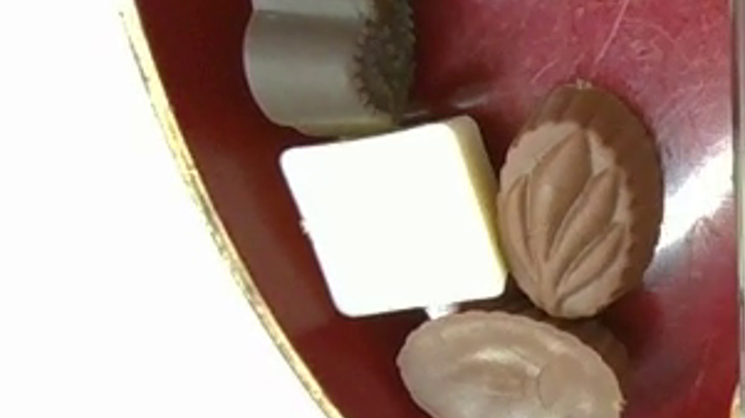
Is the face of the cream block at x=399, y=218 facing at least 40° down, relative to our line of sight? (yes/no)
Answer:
no
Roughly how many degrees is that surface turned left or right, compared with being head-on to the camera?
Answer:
left by 24°
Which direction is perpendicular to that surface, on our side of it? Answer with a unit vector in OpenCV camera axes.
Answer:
x=-0.39, y=0.35, z=-0.85
